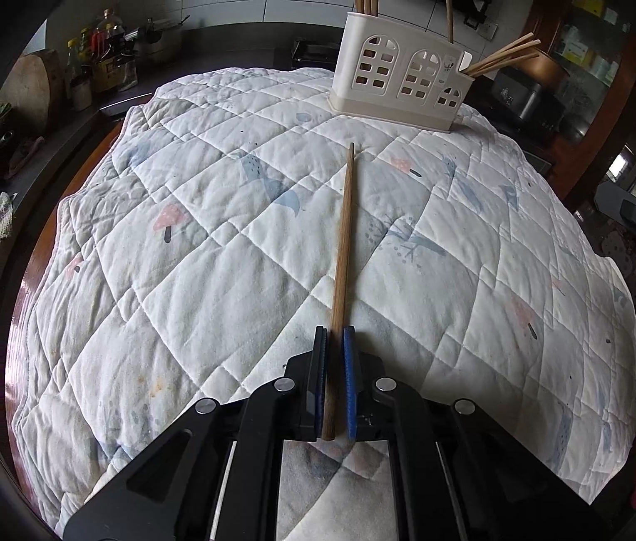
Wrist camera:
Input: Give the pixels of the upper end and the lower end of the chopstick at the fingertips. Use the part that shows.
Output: (351, 142) and (327, 440)
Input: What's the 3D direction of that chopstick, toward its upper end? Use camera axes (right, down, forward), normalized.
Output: (0.12, -0.82, 0.56)
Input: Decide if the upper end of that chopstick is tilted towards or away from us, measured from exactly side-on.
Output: away
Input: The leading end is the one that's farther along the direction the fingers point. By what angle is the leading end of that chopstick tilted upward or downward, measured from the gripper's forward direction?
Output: up by 40°
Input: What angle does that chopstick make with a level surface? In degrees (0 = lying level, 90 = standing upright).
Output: 0°
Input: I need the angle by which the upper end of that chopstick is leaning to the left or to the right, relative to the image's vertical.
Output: right by 5°
